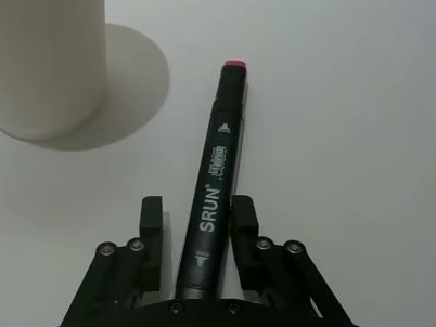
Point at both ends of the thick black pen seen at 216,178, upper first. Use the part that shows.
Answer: 234,60 and 196,302
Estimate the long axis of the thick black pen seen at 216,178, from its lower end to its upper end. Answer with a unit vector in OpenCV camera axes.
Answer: [0.13, -0.81, 0.57]
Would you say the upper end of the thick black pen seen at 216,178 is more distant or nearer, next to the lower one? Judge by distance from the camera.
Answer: More distant
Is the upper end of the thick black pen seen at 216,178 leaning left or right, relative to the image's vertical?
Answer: Right
